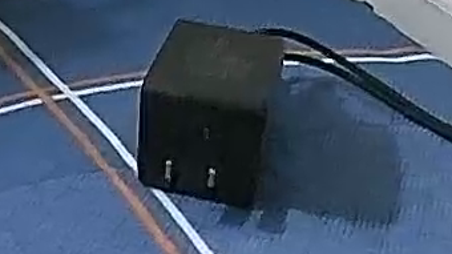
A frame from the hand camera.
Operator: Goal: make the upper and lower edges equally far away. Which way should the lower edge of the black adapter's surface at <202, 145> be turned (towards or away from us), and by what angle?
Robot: Turn it towards us by 30°.
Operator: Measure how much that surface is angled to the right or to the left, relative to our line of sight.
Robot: To the left by 9°.
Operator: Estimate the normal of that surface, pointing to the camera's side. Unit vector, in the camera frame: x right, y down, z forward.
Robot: x=-0.12, y=0.47, z=-0.88
